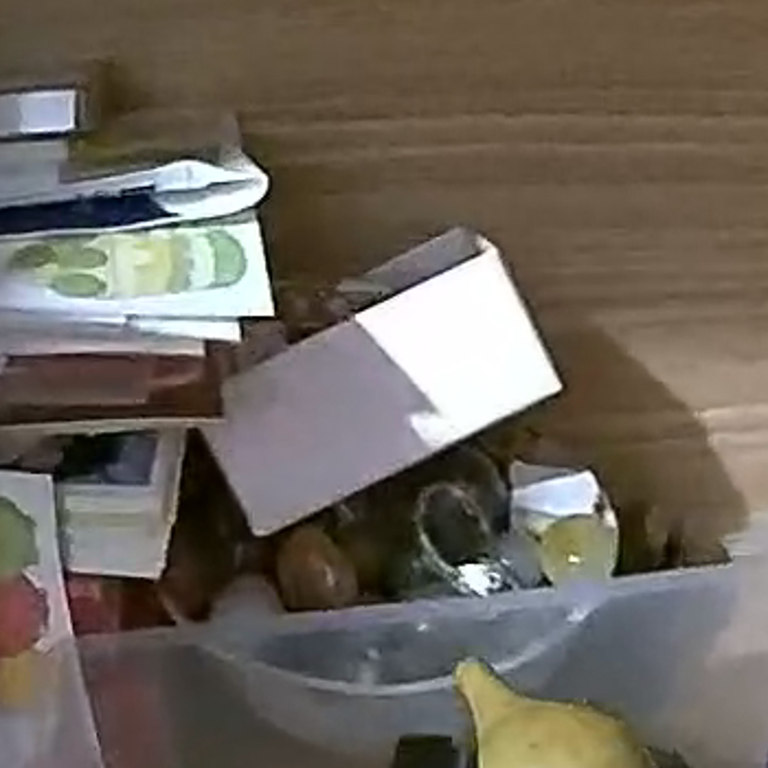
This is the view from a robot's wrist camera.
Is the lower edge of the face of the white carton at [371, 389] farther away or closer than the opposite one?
Farther away

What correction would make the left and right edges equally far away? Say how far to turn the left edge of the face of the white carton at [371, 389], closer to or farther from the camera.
Turn it 2 deg farther from the camera

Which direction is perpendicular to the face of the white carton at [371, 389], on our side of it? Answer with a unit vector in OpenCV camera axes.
(0.04, 0.24, -0.97)

